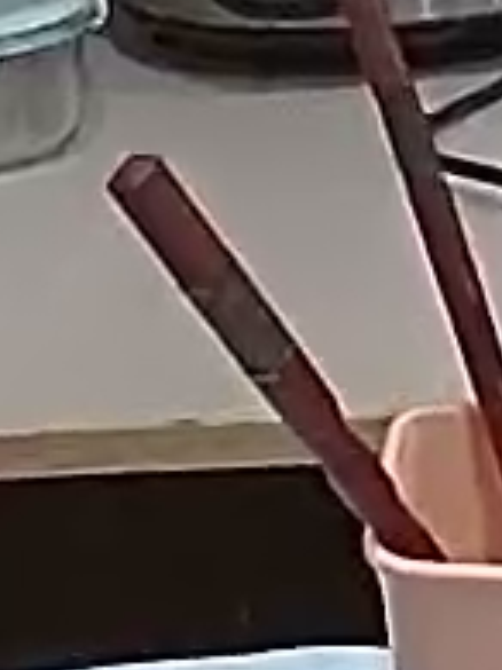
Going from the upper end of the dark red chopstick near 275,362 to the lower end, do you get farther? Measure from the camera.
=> yes
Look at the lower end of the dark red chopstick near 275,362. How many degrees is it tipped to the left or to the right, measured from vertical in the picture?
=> right by 36 degrees
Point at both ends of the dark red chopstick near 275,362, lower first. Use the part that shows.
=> 424,569 and 124,158
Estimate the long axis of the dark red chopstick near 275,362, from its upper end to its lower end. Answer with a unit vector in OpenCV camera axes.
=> x=0.50, y=0.69, z=0.52
